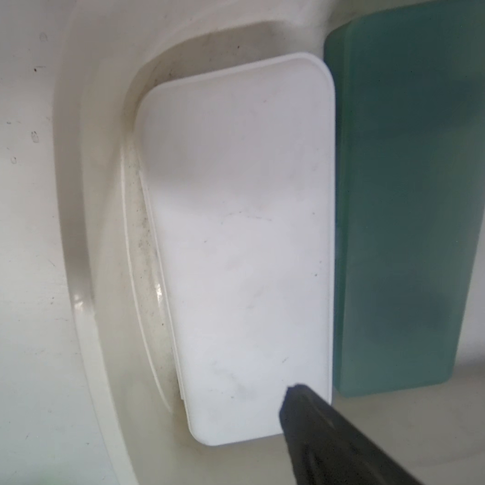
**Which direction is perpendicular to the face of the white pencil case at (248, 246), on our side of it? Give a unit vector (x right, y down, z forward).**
(0.35, 0.34, -0.87)

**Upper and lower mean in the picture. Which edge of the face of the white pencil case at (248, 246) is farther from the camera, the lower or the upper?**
Lower

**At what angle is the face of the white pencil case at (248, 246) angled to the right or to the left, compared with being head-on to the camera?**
Right by 23°

